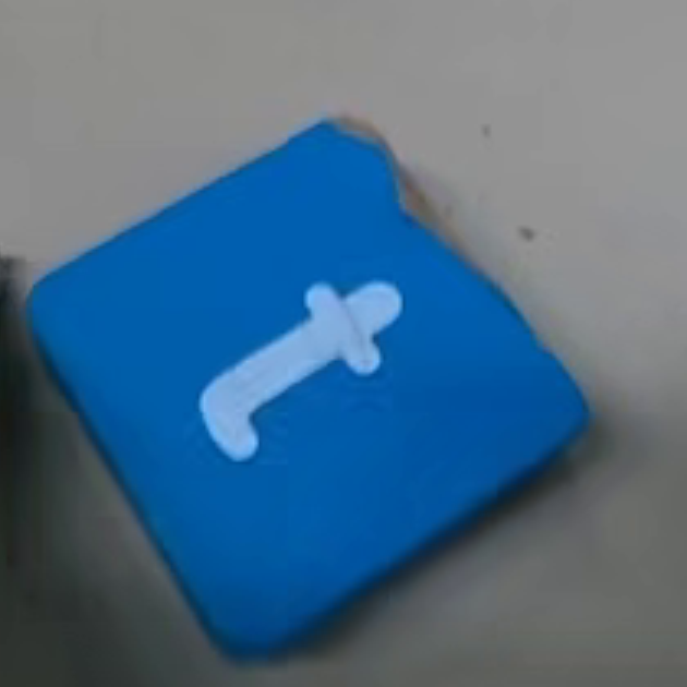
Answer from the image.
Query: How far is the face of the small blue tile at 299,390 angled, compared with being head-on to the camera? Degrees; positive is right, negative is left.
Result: 2
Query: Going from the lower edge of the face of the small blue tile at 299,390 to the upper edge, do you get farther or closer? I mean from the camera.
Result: farther
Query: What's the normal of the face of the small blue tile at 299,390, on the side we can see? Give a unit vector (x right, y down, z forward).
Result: x=0.07, y=-0.36, z=-0.93
